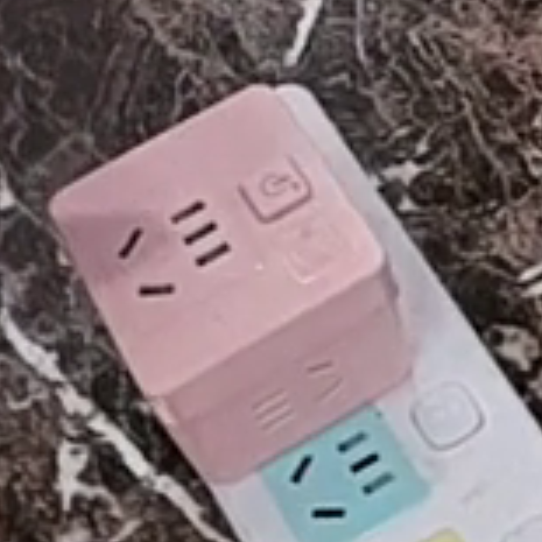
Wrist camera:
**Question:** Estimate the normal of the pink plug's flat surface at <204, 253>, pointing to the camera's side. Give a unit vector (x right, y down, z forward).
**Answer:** (-0.17, -0.47, -0.86)

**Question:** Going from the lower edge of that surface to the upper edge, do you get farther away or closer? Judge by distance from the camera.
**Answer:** Farther away

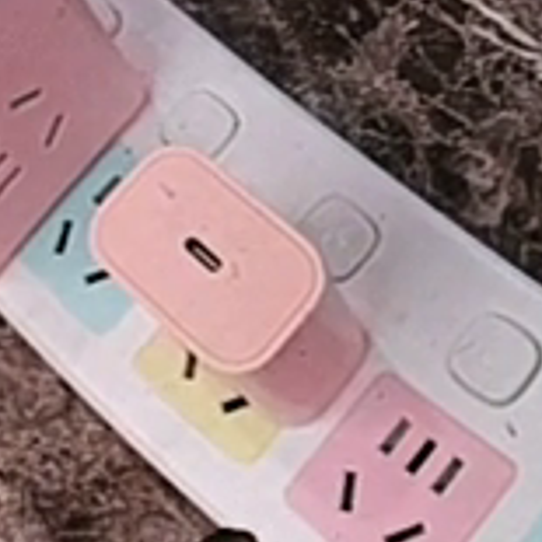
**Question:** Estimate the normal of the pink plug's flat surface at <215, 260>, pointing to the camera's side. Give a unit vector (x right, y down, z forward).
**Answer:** (-0.25, -0.31, -0.92)

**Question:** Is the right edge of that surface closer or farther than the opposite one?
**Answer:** Closer

